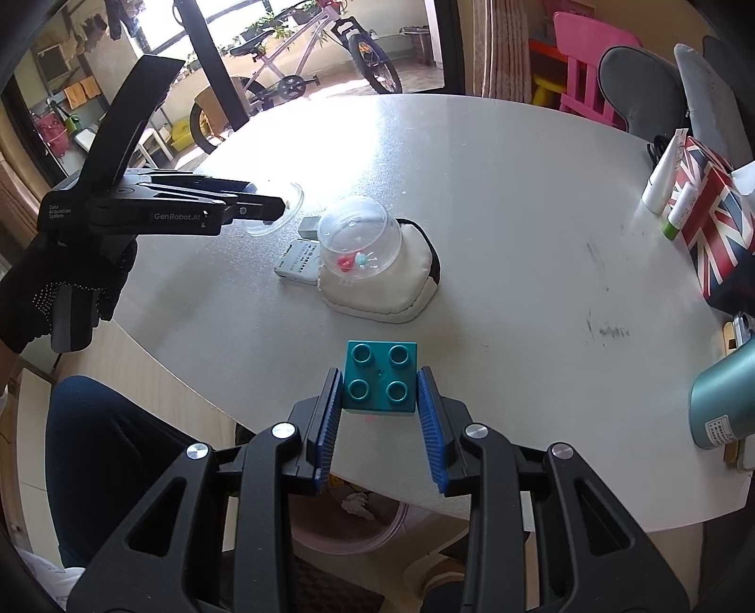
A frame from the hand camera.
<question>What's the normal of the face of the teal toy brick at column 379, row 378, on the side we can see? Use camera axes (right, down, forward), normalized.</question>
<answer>x=-0.07, y=-0.43, z=-0.90</answer>
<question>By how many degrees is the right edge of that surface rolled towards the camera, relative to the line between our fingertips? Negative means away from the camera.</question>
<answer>4</answer>
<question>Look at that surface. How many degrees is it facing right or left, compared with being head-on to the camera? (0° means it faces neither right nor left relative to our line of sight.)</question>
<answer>4 degrees left</answer>
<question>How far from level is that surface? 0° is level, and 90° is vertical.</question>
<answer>8 degrees</answer>
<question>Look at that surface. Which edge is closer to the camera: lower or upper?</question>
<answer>lower</answer>
